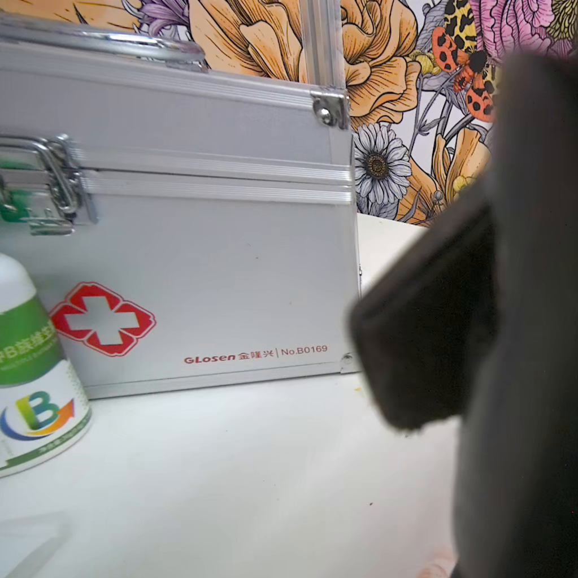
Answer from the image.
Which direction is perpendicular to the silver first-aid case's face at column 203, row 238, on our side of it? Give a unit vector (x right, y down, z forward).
(-0.12, 0.39, -0.91)
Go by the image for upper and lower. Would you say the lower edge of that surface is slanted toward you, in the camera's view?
No.
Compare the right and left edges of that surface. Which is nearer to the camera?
Right.
